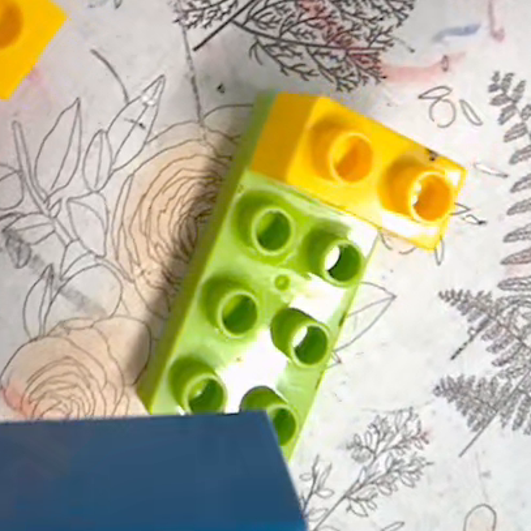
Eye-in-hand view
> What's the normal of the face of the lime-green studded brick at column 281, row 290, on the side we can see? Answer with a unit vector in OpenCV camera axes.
x=0.33, y=0.20, z=-0.92
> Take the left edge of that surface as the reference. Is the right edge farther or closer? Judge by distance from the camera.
Farther.
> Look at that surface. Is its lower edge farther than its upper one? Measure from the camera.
Yes.
